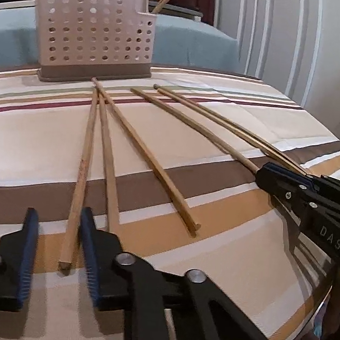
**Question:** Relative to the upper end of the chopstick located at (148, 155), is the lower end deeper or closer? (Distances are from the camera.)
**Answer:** closer

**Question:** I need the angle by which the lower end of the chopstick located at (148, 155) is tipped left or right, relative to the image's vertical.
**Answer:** 34° right

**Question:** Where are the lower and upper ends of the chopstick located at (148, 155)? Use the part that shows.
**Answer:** (197, 234) and (91, 80)

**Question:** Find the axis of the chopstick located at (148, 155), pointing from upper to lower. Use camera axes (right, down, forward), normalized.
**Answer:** (0.46, 0.63, -0.62)

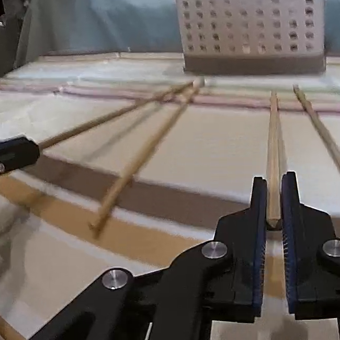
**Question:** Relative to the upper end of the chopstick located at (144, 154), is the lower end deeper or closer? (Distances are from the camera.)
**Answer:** closer

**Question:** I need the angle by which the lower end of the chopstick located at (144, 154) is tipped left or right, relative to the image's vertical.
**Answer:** 38° left

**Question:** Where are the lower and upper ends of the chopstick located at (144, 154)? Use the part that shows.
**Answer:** (88, 230) and (204, 80)

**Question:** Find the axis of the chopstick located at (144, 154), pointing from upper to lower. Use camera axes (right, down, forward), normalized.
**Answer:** (-0.38, 0.60, -0.70)

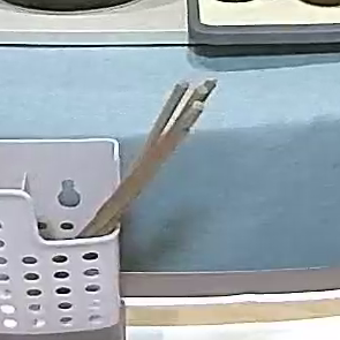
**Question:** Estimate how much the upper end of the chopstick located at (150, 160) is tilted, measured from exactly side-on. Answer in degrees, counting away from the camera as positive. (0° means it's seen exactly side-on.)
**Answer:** -47

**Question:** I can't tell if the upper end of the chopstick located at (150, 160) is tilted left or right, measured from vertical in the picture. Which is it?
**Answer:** right

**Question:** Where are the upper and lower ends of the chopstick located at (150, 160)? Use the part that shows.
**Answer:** (210, 77) and (88, 242)

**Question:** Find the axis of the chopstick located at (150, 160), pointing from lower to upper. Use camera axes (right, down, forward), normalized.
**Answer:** (0.42, -0.55, -0.72)

